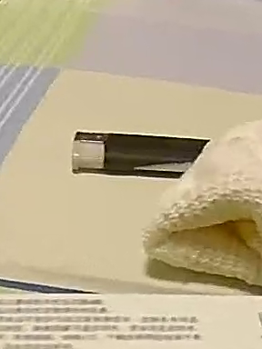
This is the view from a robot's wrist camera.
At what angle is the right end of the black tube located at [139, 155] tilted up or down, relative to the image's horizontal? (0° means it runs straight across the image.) Down by 2 degrees
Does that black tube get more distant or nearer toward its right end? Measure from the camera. More distant
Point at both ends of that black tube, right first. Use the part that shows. [207, 158] and [71, 153]
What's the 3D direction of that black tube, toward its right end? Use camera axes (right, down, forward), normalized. (0.99, 0.03, 0.14)
